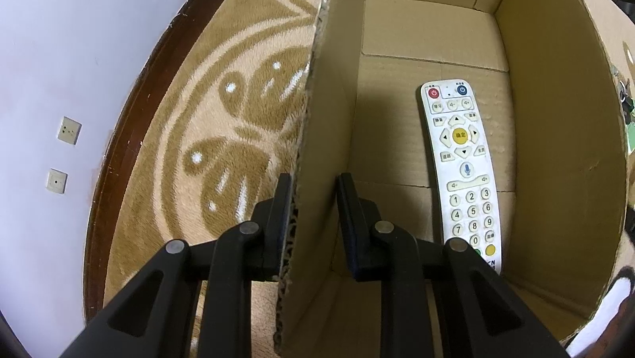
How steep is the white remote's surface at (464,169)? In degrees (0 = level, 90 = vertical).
2°
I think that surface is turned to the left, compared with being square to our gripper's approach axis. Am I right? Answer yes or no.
yes
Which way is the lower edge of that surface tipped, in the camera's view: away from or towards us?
towards us
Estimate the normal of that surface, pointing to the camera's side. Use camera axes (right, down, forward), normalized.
[-0.20, -0.16, -0.97]
